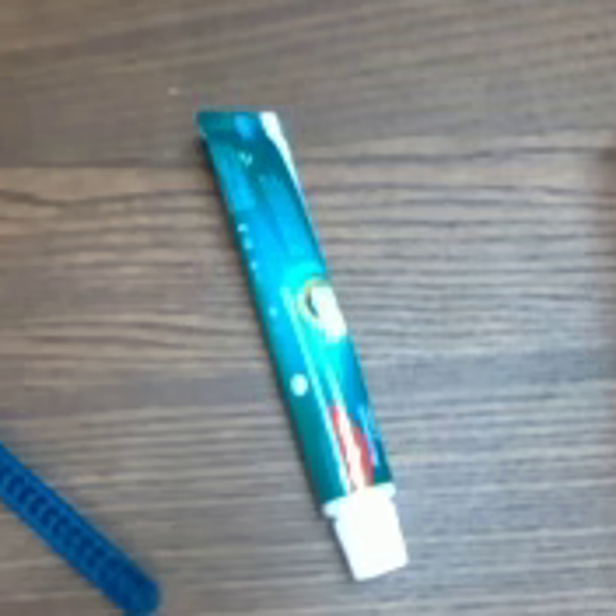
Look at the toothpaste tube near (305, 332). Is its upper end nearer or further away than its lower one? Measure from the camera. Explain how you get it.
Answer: Ends: upper (234, 102); lower (381, 575)
Axis, lower to upper (right, down, forward): [-0.30, -0.93, 0.21]
Result: Further away
